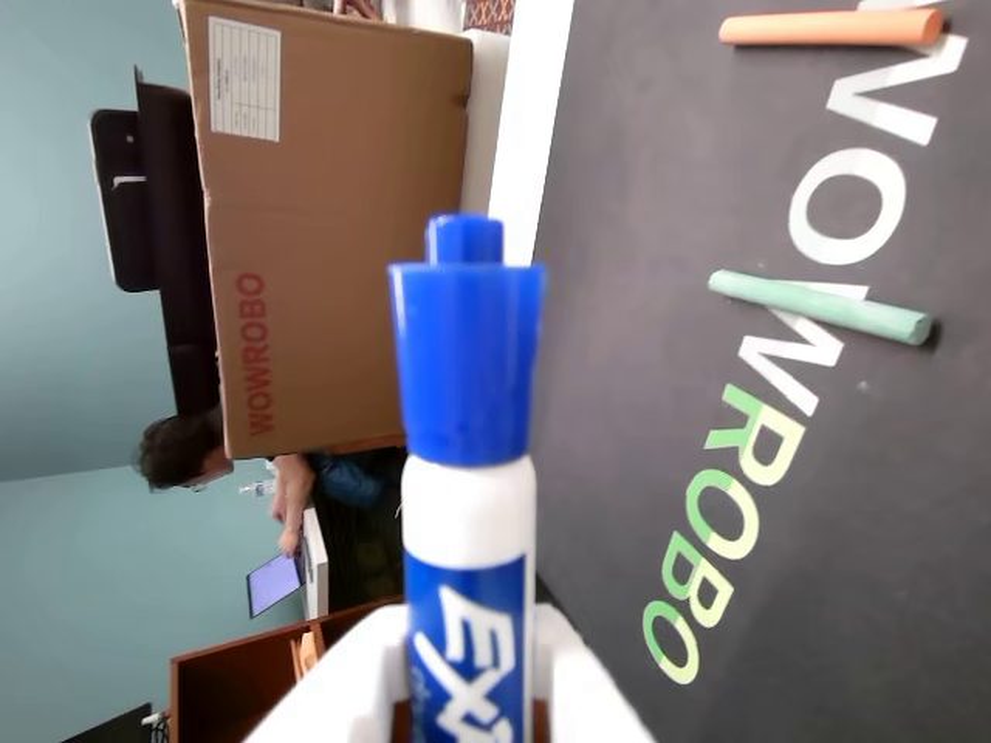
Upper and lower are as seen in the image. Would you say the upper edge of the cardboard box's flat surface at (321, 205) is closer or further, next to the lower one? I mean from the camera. closer
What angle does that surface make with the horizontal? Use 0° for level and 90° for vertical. 85 degrees
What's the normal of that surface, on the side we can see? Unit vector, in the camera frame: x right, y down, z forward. x=0.36, y=0.45, z=-0.82
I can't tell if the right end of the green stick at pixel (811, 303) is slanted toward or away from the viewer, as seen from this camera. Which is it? toward the viewer
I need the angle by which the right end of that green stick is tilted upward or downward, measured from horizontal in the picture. 14 degrees downward
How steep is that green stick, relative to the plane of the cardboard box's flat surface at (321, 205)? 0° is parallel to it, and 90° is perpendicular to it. 82 degrees
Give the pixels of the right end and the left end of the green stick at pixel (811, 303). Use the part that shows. (928, 333) and (710, 278)
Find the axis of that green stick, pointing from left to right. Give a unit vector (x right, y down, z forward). x=0.45, y=0.34, z=-0.83
